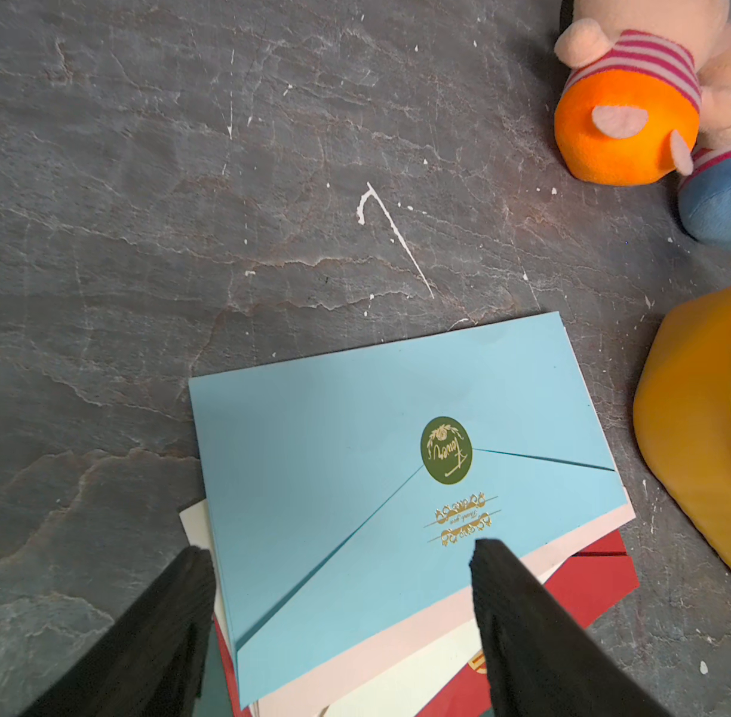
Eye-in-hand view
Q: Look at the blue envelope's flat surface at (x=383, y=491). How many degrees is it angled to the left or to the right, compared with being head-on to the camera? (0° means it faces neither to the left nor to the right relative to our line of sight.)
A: 29 degrees right
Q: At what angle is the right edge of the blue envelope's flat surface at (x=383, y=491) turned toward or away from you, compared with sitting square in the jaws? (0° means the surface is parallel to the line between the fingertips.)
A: 23 degrees away
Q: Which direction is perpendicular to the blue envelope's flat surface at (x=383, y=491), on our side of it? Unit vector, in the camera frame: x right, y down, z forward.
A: [0.44, -0.19, -0.88]
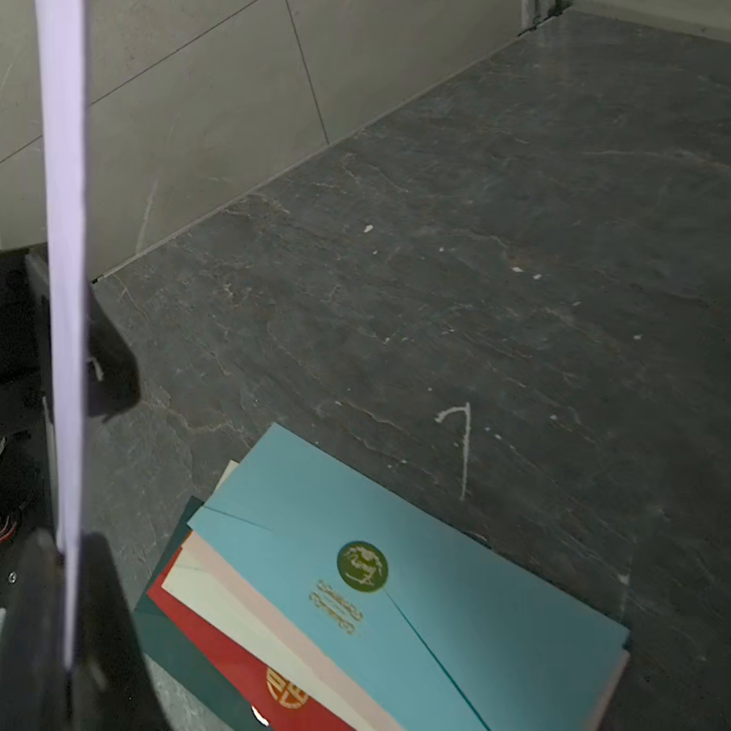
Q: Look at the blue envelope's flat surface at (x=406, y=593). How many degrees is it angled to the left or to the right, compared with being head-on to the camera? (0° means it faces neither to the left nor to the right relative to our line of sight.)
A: 8 degrees left
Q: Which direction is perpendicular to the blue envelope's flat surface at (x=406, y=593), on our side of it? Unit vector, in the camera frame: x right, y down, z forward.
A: [-0.18, -0.57, -0.80]
